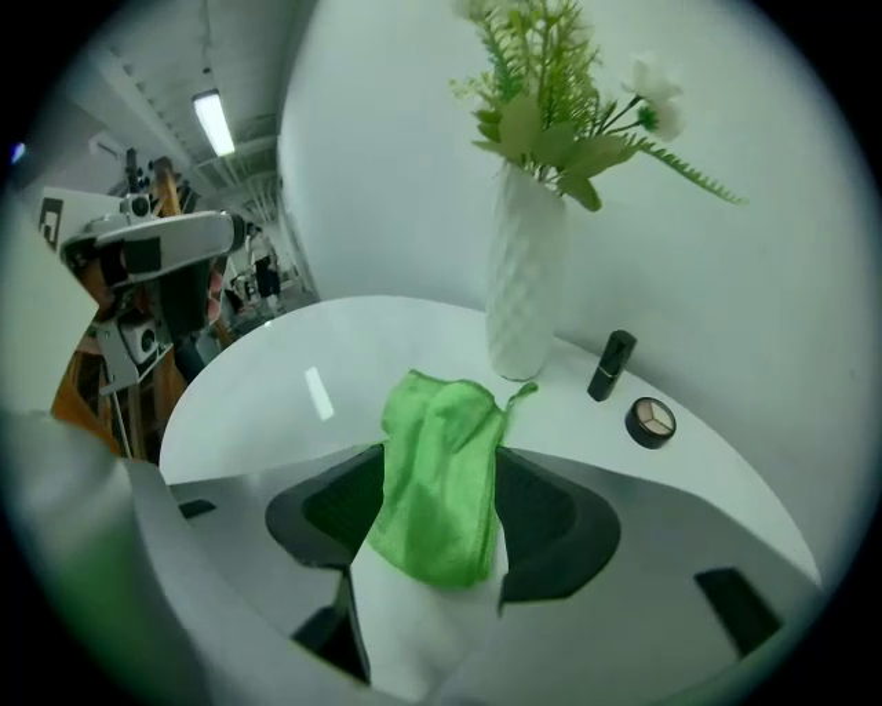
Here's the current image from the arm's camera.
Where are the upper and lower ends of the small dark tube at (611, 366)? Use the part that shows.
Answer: (626, 331) and (594, 399)
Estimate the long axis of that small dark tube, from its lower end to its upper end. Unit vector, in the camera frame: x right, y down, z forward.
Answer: (-0.08, -0.81, -0.58)
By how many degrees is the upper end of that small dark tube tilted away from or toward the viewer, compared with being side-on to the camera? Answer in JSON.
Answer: {"direction": "toward", "degrees": 32}
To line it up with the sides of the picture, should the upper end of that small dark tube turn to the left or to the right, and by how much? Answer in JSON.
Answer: {"turn": "left", "degrees": 25}
